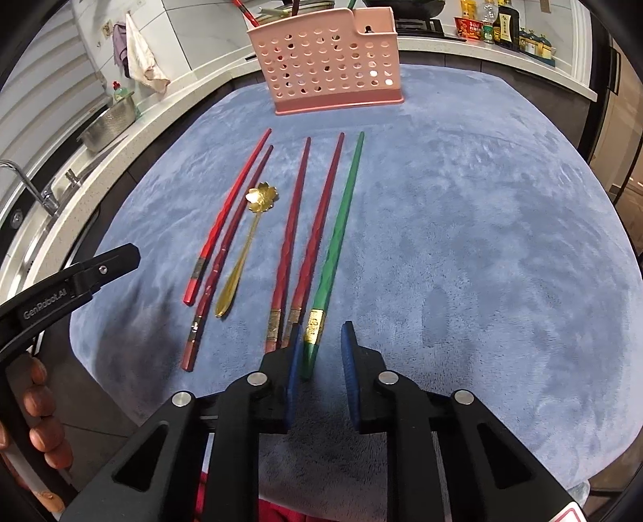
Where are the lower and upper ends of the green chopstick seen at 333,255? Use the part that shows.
302,379 and 362,131
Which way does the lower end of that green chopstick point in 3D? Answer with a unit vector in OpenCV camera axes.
[-0.22, 0.83, -0.52]
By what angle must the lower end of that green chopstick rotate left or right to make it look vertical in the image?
Turn it right by 14 degrees.
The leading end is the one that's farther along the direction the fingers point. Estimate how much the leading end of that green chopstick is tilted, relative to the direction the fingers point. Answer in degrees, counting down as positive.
-45
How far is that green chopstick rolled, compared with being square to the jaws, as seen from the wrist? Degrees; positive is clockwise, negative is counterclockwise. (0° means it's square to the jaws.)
18
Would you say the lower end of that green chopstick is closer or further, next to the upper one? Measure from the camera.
Closer.
